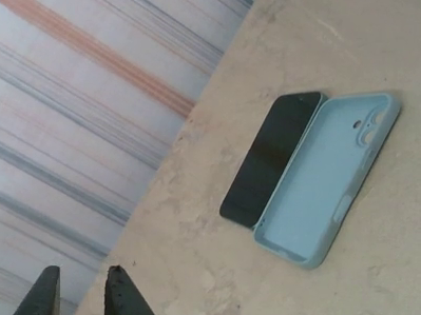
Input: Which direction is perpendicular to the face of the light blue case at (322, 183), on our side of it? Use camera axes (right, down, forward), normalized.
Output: (-0.75, -0.48, -0.46)
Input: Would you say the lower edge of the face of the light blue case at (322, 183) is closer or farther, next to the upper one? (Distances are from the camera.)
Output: Closer.
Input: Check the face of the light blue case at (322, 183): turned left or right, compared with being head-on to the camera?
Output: Left.
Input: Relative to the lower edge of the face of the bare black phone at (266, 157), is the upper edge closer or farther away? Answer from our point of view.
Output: Farther away.
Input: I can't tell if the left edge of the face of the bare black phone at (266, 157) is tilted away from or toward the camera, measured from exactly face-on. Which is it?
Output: Away from the camera.
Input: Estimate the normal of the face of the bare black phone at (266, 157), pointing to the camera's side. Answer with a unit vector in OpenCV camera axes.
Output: (-0.76, -0.47, -0.46)
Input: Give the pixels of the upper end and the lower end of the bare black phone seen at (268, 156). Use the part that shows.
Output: (306, 86) and (233, 222)
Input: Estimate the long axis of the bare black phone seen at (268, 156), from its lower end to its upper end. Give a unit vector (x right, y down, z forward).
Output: (0.46, -0.88, 0.14)
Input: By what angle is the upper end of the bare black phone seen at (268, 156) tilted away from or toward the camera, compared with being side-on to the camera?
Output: 12 degrees away from the camera.
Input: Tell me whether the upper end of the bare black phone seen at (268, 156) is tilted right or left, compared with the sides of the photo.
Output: Right.
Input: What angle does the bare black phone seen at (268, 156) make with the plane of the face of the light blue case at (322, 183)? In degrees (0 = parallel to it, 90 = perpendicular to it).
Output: 0 degrees.
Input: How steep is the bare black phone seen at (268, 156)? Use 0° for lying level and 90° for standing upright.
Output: 1 degree.
